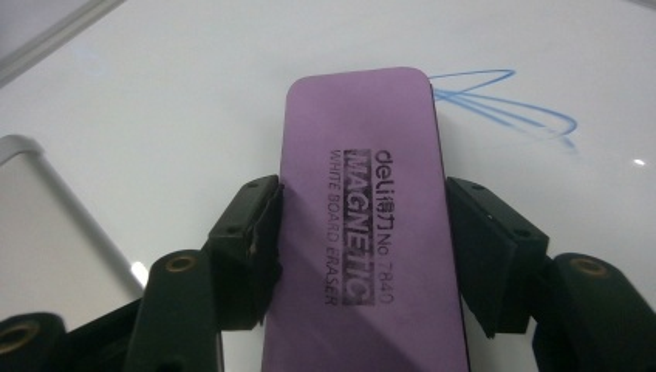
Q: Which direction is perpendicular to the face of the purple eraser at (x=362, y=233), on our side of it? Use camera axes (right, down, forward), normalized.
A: [-0.16, -0.36, -0.92]
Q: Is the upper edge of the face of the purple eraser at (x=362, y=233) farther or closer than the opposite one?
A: Farther
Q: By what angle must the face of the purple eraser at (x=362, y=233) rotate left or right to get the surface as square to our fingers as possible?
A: Turn it 12 degrees right
